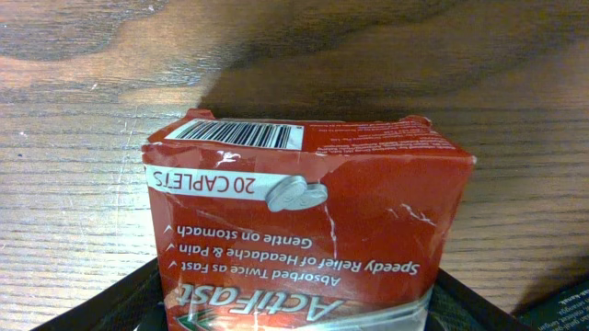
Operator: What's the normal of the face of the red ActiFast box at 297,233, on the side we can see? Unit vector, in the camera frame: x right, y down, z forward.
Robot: x=-0.03, y=0.28, z=-0.96
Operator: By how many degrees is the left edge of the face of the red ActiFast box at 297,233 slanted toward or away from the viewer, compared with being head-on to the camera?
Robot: 2° away
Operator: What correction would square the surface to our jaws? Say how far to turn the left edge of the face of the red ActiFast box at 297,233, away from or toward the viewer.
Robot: turn it 2° toward the viewer
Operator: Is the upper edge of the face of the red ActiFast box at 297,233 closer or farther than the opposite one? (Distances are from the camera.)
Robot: closer
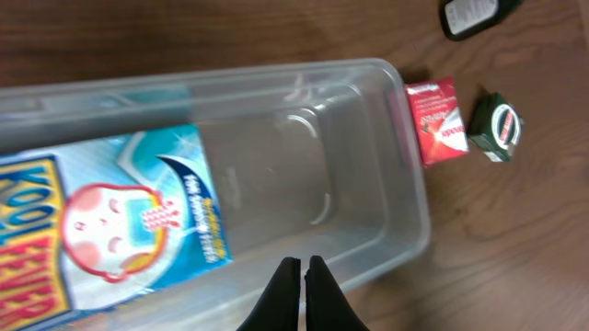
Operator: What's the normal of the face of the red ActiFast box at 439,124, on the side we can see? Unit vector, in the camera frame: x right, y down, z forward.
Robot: x=0.40, y=-0.02, z=-0.92
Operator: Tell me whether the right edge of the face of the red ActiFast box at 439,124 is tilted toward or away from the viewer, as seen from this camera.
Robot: away
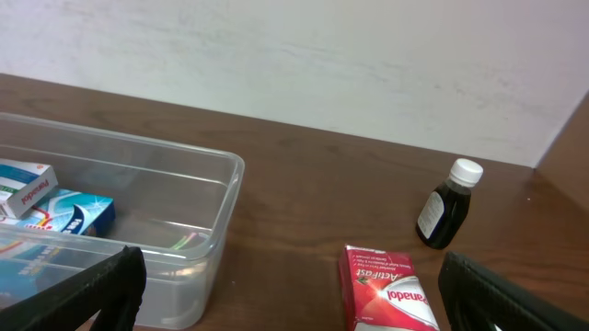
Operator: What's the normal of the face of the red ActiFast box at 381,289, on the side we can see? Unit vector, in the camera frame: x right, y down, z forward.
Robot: x=0.15, y=-0.83, z=-0.53
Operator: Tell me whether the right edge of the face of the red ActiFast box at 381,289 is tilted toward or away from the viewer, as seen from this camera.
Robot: away
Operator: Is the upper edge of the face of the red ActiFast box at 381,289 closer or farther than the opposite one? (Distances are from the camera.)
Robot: farther
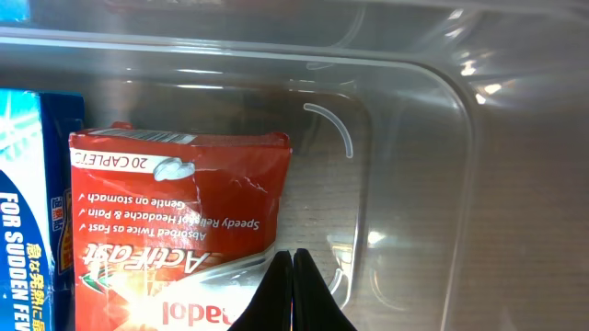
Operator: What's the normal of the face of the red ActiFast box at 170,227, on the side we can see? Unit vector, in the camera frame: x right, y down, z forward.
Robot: x=0.04, y=0.11, z=-0.99
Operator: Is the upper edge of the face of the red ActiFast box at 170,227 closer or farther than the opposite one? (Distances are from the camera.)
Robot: closer
